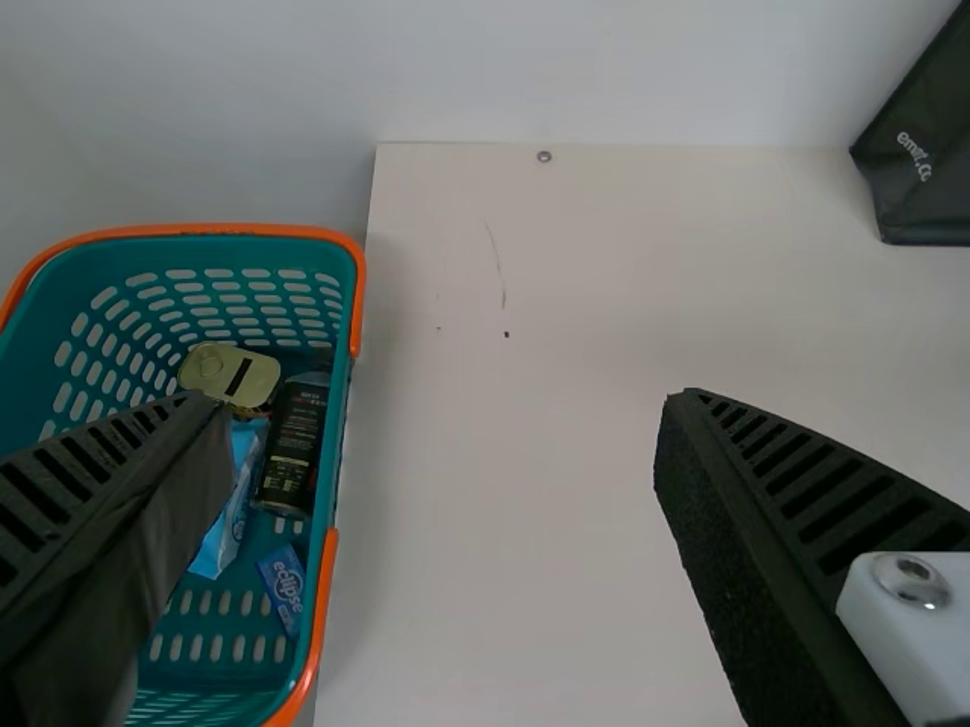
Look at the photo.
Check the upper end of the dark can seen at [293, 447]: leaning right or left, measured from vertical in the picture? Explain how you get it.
Ends: upper [303, 381]; lower [283, 515]
Result: right

